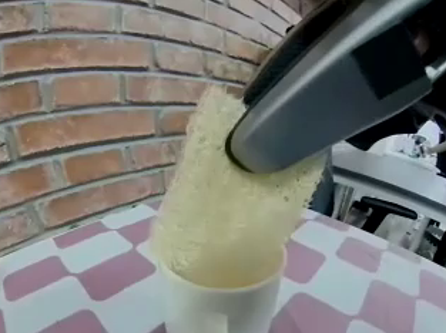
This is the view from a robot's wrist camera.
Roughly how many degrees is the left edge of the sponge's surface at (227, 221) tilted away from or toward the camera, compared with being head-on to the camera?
3° toward

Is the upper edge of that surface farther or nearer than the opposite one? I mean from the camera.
nearer

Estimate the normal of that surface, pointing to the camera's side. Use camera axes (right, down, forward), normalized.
(0.04, 0.08, -1.00)

